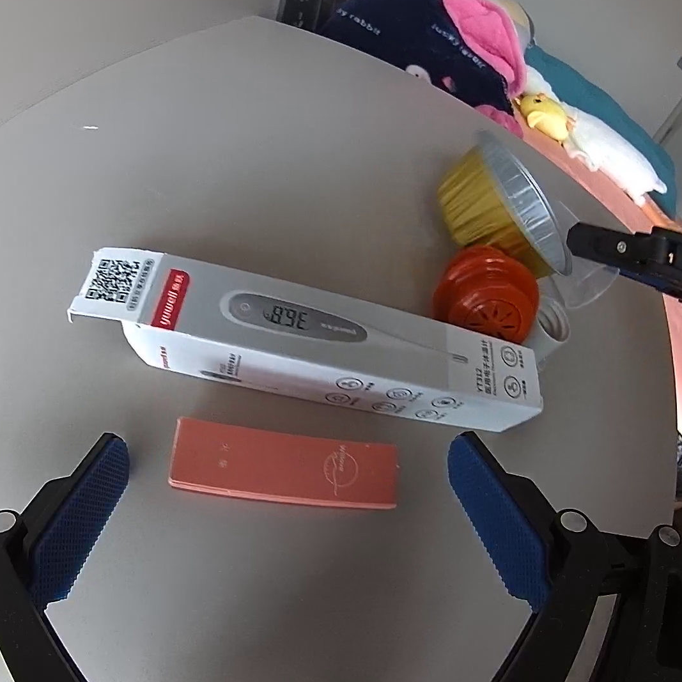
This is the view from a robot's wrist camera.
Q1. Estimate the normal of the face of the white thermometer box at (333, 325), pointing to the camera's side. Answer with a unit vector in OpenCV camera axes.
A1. x=0.31, y=-0.39, z=-0.87

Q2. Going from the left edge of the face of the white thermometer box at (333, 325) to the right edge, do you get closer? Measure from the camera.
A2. nope

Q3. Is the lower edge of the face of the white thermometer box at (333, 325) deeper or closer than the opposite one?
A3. closer

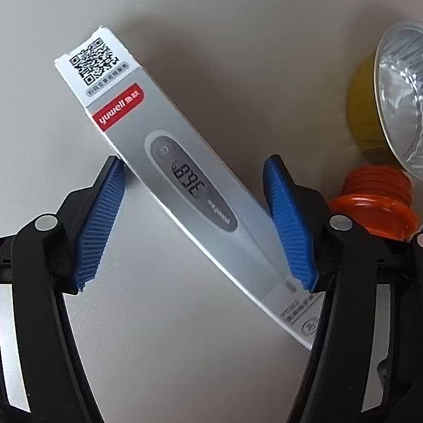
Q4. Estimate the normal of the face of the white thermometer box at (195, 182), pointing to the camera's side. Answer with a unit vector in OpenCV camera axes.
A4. x=0.16, y=0.13, z=-0.98

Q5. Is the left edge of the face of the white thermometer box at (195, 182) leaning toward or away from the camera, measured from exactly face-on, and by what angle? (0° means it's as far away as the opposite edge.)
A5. 6° toward the camera

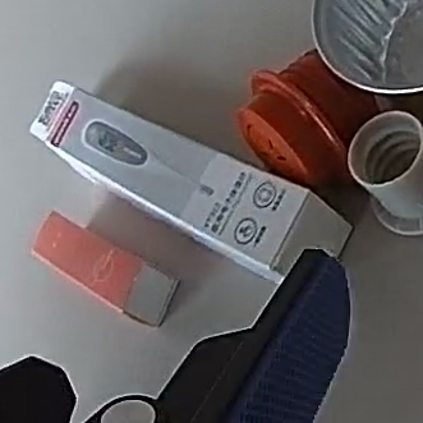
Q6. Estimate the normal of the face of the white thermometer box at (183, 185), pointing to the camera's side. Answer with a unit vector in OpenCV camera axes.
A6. x=-0.62, y=-0.37, z=-0.69

